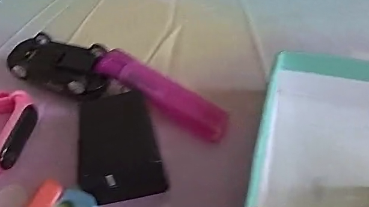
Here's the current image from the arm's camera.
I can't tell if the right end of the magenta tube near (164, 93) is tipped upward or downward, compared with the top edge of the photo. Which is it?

Down

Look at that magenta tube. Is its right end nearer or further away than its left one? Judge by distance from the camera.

Nearer

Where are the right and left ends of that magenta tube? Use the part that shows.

(224, 135) and (102, 52)

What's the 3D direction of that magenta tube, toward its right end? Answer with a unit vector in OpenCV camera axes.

x=0.82, y=0.56, z=-0.08

